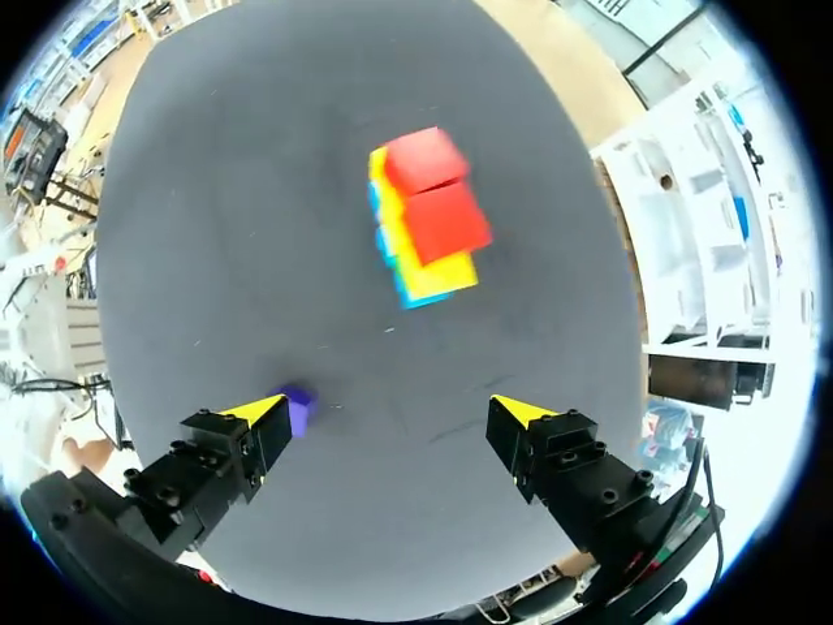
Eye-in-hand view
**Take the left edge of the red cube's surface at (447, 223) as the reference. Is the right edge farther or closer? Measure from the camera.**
Farther

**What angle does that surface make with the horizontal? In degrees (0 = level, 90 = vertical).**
5 degrees

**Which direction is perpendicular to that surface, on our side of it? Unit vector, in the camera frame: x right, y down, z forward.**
[0.11, 0.03, -0.99]

